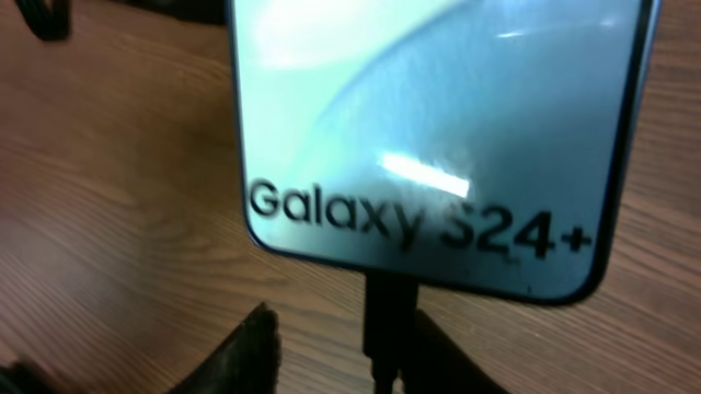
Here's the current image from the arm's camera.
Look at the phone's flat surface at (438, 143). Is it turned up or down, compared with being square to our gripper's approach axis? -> up
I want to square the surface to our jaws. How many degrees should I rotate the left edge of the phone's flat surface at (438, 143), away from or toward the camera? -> turn it 21 deg toward the camera
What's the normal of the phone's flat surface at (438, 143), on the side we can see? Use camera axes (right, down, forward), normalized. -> x=-0.36, y=0.24, z=-0.90
